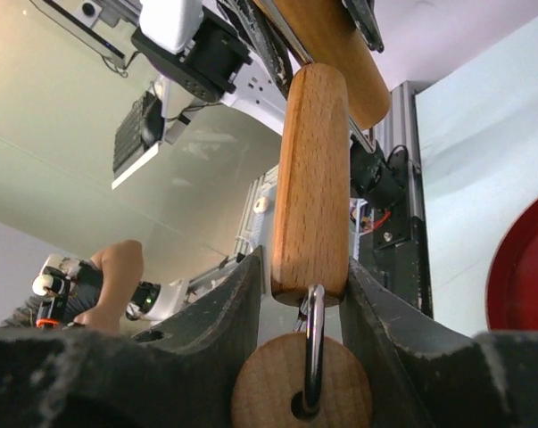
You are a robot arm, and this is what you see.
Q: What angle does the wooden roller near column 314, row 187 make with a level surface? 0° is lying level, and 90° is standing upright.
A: 11°
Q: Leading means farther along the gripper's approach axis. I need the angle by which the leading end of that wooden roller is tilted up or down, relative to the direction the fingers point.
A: 14° up
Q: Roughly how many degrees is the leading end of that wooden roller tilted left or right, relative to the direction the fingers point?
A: 2° right
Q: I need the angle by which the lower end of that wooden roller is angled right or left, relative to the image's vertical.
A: 2° left
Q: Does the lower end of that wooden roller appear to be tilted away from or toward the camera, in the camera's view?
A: toward
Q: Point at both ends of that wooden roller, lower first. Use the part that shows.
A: column 310, row 306 and column 317, row 63
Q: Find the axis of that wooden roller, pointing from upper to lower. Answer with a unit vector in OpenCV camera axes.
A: x=-0.07, y=0.90, z=-0.43
